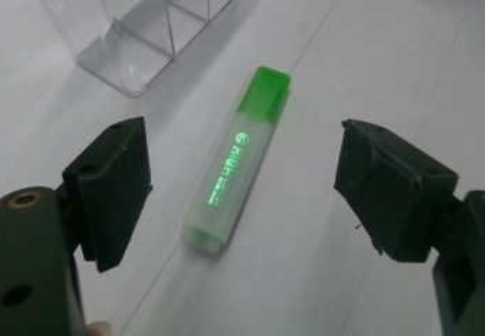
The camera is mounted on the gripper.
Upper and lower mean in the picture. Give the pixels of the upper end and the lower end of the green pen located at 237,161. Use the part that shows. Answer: 277,69 and 198,250
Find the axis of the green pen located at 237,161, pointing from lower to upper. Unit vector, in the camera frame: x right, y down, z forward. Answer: (0.36, -0.85, 0.40)
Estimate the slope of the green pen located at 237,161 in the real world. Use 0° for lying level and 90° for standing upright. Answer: 0°
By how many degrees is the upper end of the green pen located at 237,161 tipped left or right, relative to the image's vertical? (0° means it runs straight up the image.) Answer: Right by 23°
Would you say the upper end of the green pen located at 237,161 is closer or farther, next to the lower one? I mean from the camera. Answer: Farther
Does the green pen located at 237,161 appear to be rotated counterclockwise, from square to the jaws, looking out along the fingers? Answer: Nope
